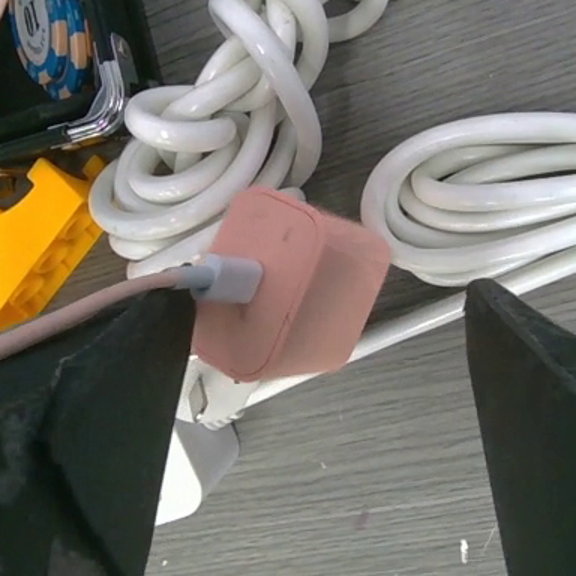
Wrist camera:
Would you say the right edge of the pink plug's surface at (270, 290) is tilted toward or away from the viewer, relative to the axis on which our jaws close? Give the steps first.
Normal (right, down, forward): [-0.46, -0.16, -0.88]
Line between the fingertips: [1.00, 0.01, -0.08]
Result: Toward the viewer.
